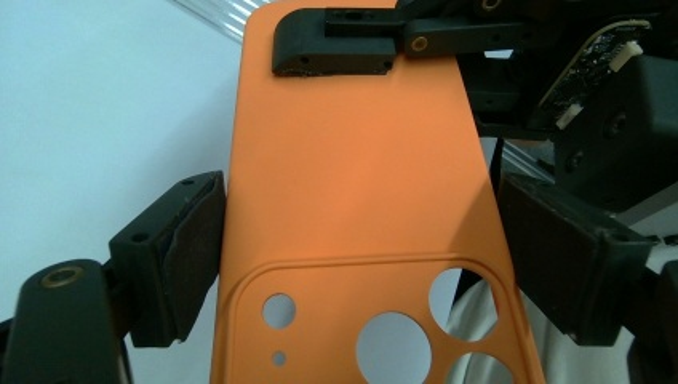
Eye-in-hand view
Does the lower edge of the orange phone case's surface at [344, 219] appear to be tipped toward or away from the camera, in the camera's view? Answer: Toward
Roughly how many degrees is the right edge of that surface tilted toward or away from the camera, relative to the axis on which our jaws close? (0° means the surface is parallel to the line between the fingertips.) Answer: 2 degrees toward
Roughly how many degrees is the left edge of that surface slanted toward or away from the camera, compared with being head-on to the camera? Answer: 1 degree away
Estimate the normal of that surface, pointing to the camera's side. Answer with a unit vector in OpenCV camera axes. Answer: (-0.03, -0.39, -0.92)
